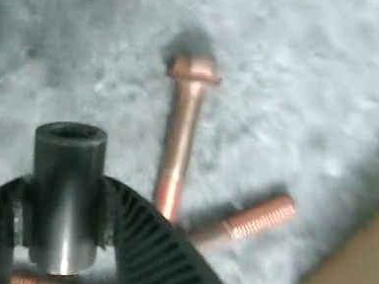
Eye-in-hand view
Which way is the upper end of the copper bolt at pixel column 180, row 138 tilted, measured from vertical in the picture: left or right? right
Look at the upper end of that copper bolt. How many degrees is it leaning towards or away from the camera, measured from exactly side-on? towards by 18°
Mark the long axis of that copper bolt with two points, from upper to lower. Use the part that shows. column 196, row 57 and column 163, row 220
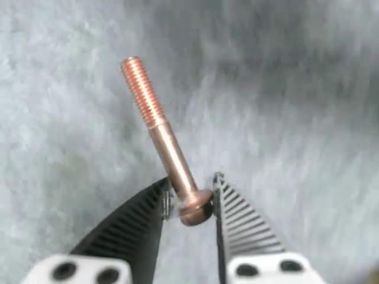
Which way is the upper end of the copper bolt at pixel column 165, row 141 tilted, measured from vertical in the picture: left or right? left
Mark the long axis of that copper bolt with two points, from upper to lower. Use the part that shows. column 127, row 58 and column 202, row 222
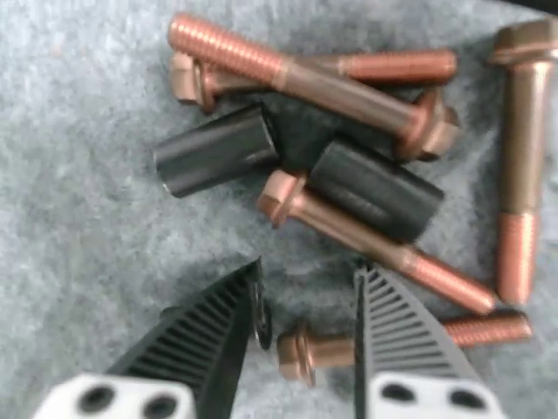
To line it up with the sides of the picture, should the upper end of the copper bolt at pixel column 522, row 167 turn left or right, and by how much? turn it left by 4°
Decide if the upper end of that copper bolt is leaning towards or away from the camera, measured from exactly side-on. towards
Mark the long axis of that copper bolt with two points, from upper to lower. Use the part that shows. column 531, row 21 and column 512, row 303
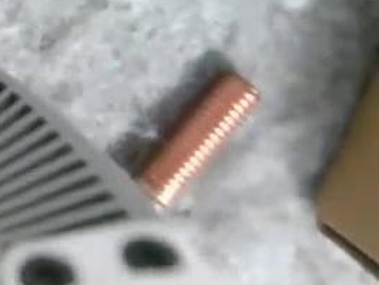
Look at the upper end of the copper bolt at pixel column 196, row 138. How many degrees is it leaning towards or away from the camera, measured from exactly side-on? away by 6°
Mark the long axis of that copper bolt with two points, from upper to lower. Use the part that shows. column 245, row 80 and column 148, row 195
